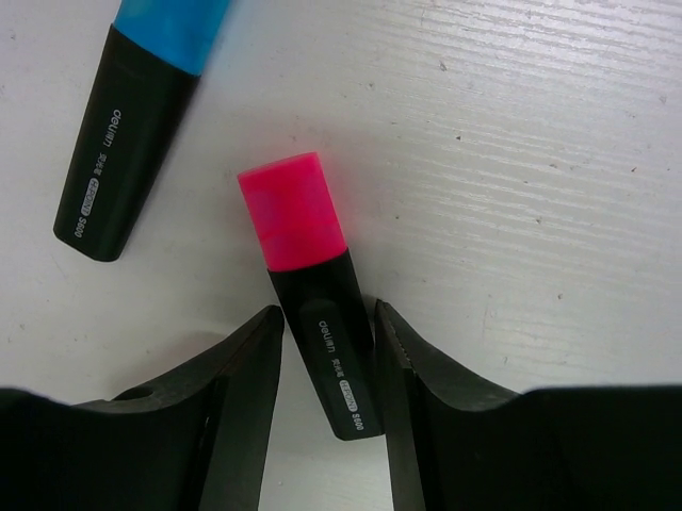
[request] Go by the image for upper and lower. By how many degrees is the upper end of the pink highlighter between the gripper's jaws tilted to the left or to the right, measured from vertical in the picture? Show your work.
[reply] Ends: upper column 280, row 161; lower column 362, row 440
Result: to the left by 16°
